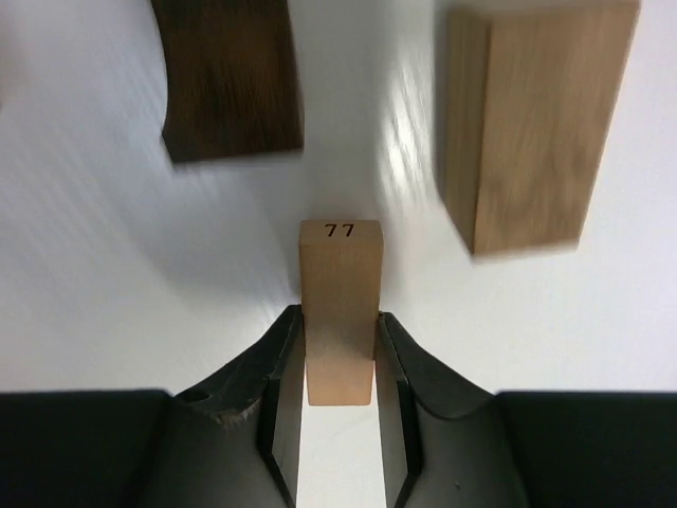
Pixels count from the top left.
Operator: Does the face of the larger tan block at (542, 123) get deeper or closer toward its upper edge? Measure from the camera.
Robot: Closer.
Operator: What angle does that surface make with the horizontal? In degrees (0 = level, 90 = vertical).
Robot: 2 degrees.
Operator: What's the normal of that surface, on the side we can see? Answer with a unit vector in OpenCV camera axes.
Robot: (0.05, 0.56, -0.83)
